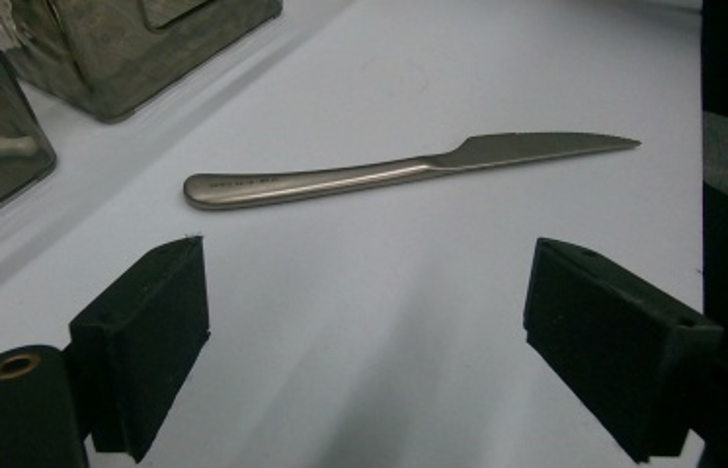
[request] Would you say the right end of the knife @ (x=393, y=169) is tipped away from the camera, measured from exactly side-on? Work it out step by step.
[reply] Ends: right (x=638, y=130); left (x=186, y=203)
Axis, left to right (right, down, forward): (0.93, -0.19, 0.31)
Result: Yep.
